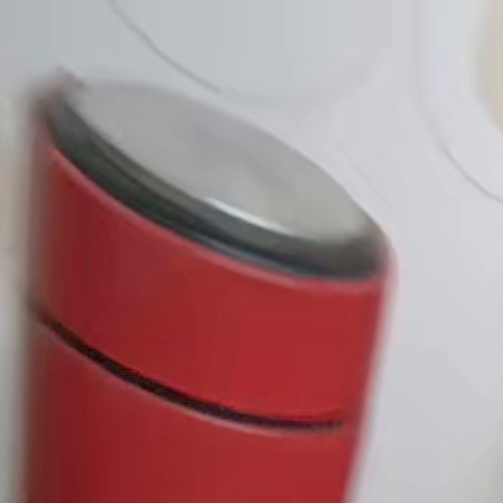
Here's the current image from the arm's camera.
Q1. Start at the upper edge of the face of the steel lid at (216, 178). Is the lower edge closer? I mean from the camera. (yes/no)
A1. yes

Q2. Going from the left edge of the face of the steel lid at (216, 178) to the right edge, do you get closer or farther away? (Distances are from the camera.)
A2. farther away

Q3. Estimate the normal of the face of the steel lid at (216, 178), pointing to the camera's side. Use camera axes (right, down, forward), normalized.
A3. [0.26, -0.87, -0.41]

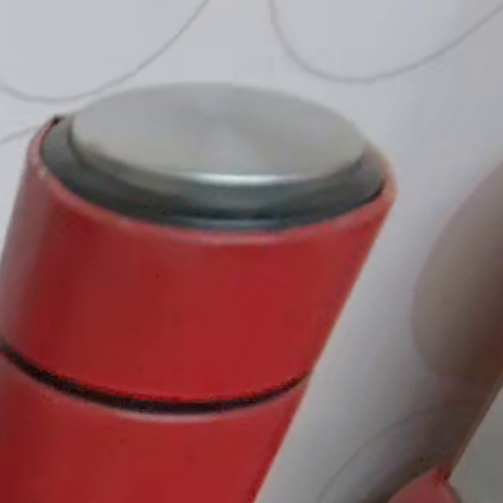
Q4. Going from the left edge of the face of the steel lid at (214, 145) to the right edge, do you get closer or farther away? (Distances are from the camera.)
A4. farther away

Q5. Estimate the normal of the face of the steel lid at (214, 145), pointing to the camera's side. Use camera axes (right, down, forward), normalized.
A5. [0.28, -0.88, -0.38]

